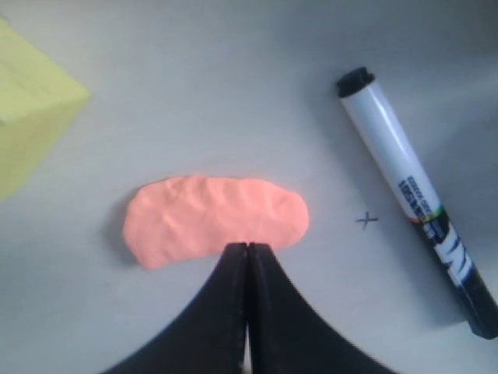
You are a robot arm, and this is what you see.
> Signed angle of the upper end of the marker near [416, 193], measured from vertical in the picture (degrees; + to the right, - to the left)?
-30
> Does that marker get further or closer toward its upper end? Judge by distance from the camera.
Closer.
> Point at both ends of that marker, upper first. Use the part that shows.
[348, 73] and [497, 336]
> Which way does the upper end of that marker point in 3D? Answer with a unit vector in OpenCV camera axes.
x=-0.55, y=-0.79, z=-0.27
